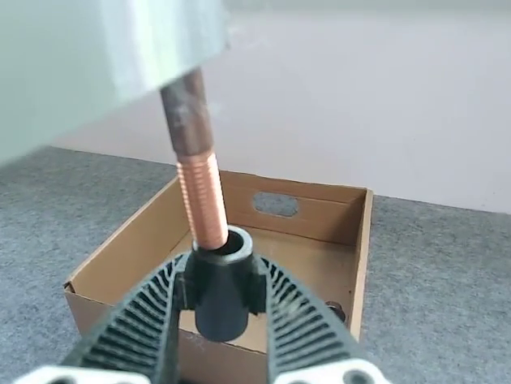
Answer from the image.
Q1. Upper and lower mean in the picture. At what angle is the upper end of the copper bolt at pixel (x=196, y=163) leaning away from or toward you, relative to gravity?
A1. 0 degrees

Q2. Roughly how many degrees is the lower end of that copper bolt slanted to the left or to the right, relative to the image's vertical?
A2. 11 degrees right

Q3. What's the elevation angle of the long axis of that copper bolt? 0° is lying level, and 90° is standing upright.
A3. 86 degrees

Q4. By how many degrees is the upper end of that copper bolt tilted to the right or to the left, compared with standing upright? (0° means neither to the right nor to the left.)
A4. 4 degrees left

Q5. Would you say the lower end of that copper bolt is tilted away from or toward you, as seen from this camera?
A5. away

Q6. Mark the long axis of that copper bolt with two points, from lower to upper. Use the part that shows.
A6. (x=213, y=249) and (x=178, y=72)

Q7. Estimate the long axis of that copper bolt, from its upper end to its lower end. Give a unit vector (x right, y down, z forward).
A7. (0.10, 0.87, 0.49)

